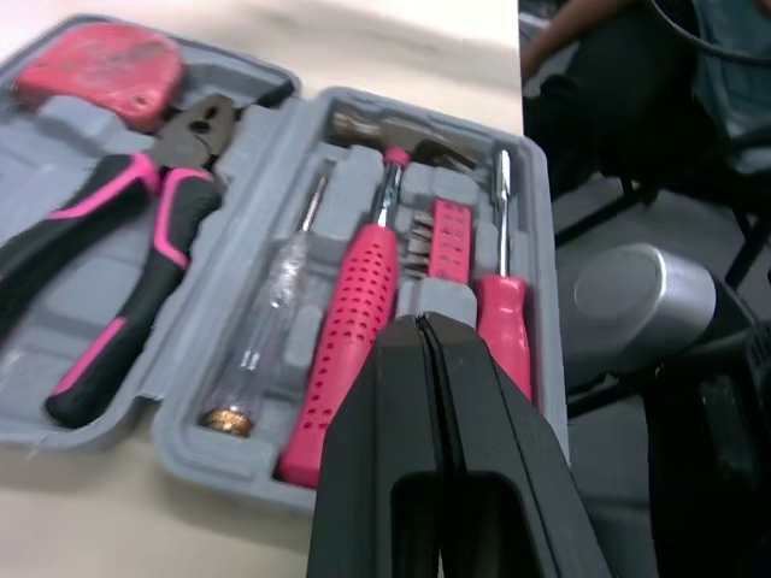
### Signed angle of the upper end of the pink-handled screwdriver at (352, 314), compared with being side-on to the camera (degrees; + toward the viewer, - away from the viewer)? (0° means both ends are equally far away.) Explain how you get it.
Ends: upper (407, 152); lower (294, 484)
Axis, lower to upper (right, down, forward): (0.21, -0.73, 0.65)
Result: -42

